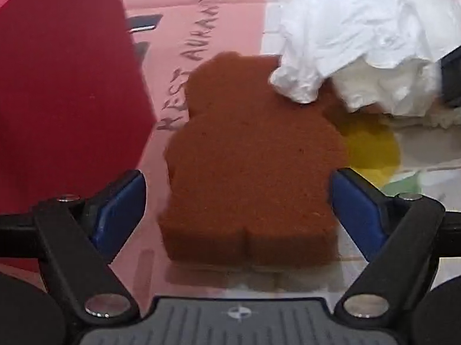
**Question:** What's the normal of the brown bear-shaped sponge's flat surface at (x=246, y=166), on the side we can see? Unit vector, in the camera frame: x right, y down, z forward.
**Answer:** [-0.11, -0.68, -0.73]

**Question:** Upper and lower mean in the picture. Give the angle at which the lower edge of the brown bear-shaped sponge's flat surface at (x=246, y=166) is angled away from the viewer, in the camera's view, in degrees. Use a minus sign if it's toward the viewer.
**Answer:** -43

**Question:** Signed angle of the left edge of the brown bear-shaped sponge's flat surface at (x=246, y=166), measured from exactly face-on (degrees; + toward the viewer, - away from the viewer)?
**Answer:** -7

